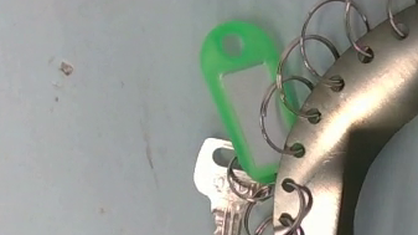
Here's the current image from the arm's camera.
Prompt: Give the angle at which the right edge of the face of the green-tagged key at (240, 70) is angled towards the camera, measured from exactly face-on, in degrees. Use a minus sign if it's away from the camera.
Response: 13

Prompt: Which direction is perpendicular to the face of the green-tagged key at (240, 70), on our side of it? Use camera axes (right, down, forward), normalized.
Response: [-0.27, 0.17, -0.95]

